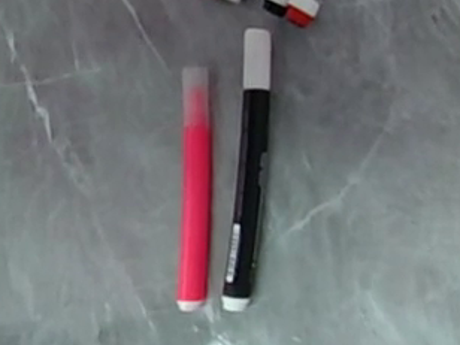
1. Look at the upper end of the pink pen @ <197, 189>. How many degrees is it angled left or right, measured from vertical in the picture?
1° right.
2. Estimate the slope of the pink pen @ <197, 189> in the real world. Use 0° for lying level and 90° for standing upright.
1°.
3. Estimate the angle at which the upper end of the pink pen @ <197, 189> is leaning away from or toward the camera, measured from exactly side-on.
4° away from the camera.
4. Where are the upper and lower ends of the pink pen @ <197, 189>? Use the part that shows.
<195, 67> and <192, 309>
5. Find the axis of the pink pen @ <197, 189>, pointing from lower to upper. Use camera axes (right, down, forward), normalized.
(-0.02, -1.00, 0.09)
